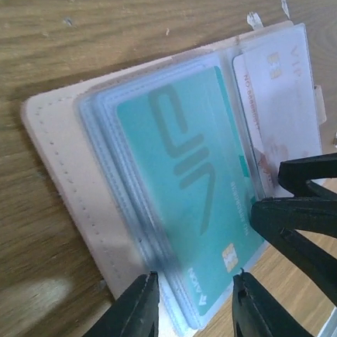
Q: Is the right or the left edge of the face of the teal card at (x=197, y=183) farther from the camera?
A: The right edge
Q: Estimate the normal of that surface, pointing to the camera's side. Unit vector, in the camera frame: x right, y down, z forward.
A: (0.64, -0.01, -0.77)
